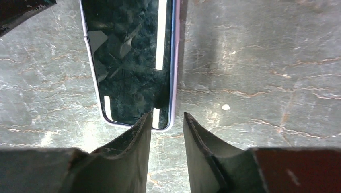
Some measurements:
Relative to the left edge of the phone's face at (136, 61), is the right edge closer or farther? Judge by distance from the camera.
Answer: Closer
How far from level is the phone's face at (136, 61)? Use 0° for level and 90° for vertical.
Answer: 1 deg
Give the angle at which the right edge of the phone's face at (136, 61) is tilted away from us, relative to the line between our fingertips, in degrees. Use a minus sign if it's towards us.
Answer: -9
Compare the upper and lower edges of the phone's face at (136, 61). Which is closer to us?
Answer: Upper
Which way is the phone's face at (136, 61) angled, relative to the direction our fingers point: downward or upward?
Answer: Up
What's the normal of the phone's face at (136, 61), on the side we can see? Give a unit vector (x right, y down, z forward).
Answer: (-0.15, 0.41, -0.90)
